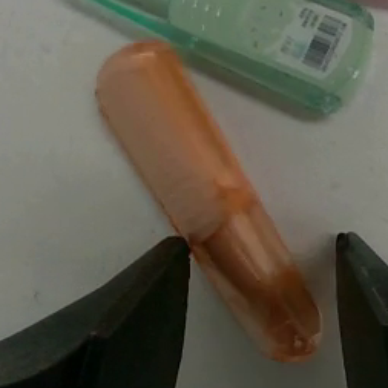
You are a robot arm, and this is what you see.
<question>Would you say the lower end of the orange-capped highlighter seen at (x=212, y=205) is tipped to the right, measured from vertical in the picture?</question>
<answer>yes</answer>
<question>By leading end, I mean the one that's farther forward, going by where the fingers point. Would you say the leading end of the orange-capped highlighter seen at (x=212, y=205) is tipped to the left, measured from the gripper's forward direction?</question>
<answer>yes</answer>
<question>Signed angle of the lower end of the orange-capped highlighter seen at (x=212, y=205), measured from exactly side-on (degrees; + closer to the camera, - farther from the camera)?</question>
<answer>5</answer>
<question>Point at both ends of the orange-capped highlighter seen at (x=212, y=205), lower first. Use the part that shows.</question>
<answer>(x=306, y=357) and (x=118, y=50)</answer>
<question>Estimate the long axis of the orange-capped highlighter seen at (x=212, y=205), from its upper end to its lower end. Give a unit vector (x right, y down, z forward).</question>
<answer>(0.51, 0.85, -0.11)</answer>
